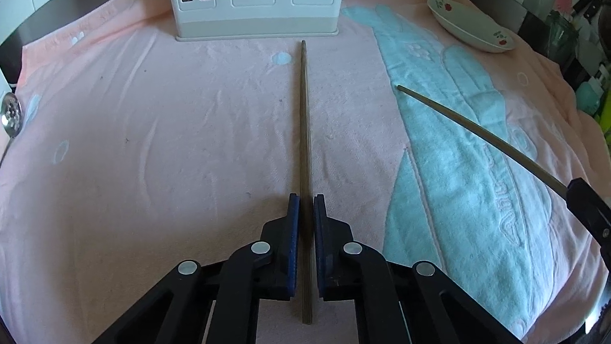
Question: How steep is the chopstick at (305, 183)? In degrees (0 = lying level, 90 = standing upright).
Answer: 0°

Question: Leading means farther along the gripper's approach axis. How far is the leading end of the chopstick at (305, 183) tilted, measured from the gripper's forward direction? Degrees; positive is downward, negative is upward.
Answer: -38

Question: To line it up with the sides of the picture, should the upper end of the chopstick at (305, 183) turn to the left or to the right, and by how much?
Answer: Turn it right by 1°

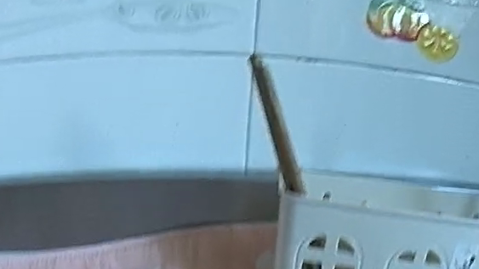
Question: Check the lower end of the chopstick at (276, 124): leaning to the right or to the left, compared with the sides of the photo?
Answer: Right

